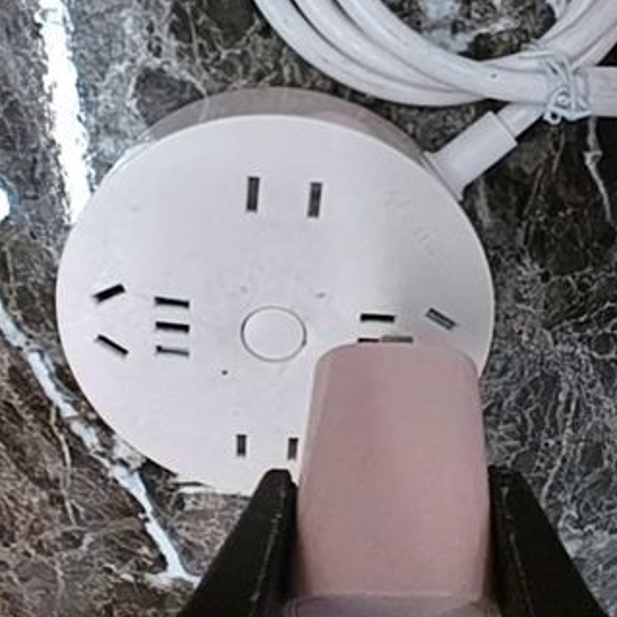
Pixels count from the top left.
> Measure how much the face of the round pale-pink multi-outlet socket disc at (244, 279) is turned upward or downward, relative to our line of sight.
27° down.
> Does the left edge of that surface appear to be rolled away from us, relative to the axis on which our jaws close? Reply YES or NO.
NO
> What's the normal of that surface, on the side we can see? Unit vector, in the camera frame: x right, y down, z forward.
x=0.02, y=0.49, z=-0.87
